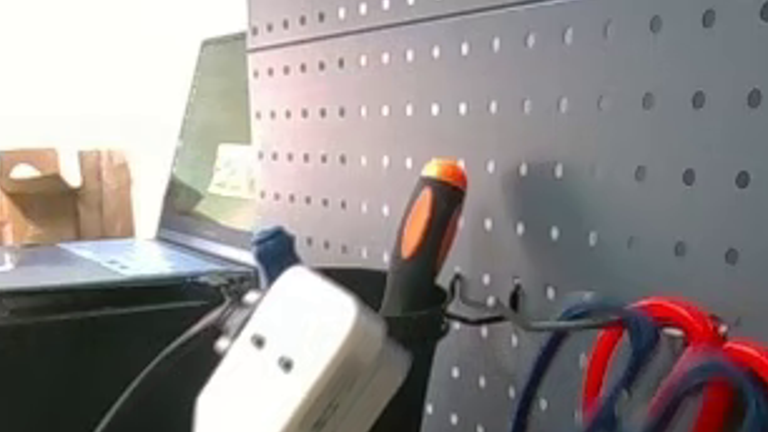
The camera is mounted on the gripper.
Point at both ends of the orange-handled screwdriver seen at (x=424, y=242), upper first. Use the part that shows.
(x=450, y=160) and (x=399, y=320)
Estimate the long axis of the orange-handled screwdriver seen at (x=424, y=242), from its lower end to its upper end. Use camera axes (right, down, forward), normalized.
[0.31, -0.94, 0.16]
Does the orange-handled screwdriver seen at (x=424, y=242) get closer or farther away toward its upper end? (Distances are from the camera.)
farther away
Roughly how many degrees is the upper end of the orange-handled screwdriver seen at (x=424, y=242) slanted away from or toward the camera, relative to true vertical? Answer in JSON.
{"direction": "away", "degrees": 16}
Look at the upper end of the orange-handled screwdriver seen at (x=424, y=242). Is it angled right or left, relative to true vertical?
right
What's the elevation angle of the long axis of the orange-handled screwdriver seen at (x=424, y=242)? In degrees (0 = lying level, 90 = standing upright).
66°
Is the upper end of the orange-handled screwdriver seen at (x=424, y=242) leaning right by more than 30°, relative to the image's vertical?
nope
